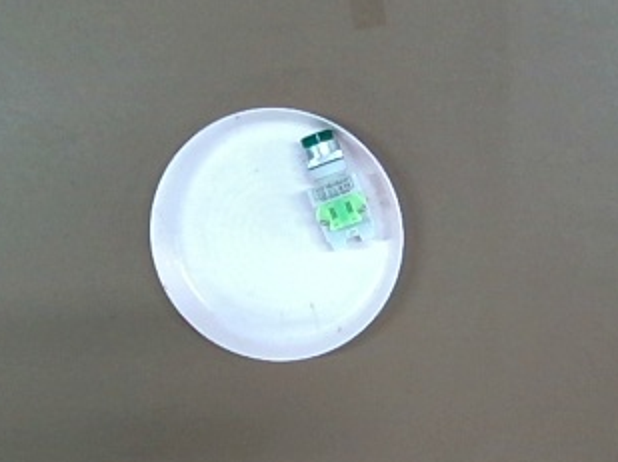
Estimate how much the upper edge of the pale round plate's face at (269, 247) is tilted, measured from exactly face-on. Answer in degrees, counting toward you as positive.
7
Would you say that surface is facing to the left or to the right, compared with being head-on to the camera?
Left.
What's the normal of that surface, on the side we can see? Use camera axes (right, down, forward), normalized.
x=-0.13, y=0.10, z=-0.99
